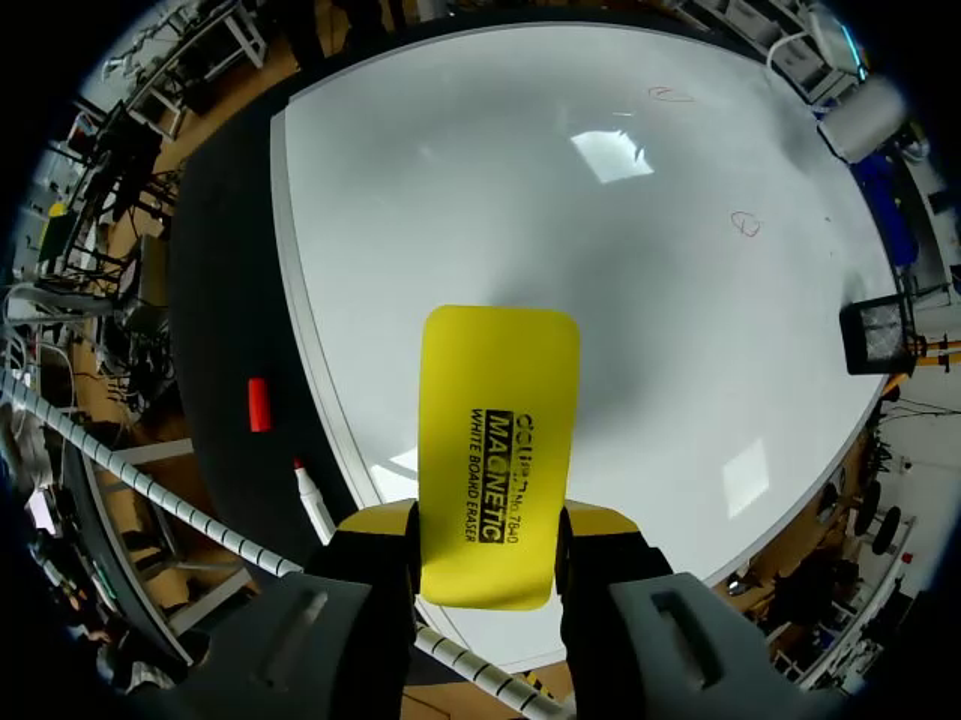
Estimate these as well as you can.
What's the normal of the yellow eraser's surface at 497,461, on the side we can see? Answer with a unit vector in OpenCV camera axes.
(-0.03, -0.11, -0.99)
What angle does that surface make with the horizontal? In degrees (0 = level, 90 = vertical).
3 degrees
